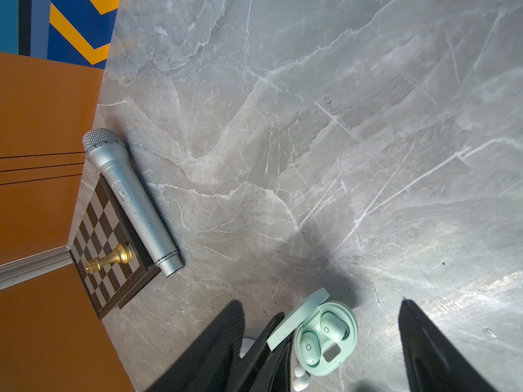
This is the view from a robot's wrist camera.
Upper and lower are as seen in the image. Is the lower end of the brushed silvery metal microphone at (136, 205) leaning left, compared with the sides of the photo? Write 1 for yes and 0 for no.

0

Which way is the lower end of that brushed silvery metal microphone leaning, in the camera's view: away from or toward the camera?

Toward the camera

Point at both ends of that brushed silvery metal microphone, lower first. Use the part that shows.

(174, 272) and (94, 128)

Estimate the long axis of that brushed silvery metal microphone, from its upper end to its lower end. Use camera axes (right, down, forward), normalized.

x=0.52, y=0.84, z=-0.14

